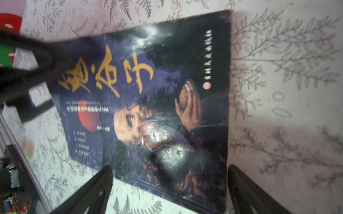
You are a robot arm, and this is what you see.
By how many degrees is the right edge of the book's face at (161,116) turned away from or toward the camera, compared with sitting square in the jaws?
Toward the camera by 23°
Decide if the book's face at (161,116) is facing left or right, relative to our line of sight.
Left
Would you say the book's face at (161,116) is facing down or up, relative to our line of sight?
Down
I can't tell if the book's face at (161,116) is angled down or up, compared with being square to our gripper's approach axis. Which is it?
Up
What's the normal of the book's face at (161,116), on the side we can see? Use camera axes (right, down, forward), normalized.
[-0.36, 0.08, -0.93]
